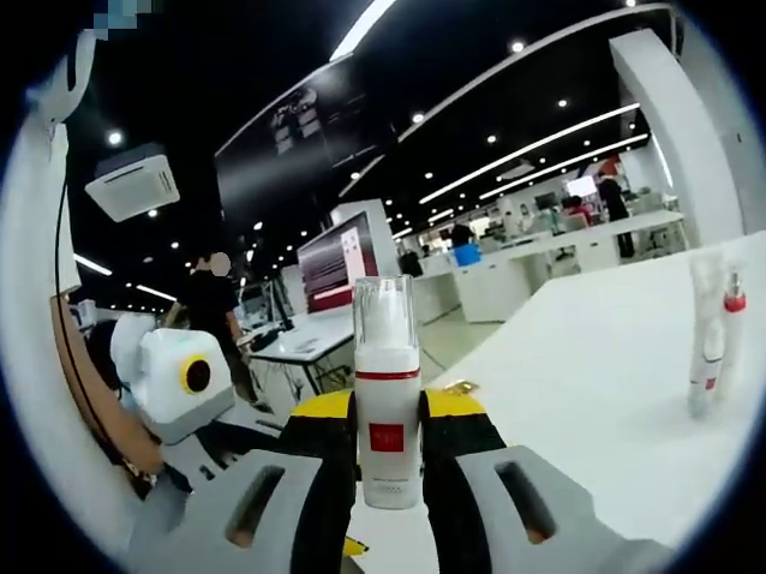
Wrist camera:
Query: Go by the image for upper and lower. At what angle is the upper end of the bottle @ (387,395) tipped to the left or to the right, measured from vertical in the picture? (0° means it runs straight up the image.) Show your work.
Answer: Ends: upper (383,277); lower (392,509)
Result: left by 2°
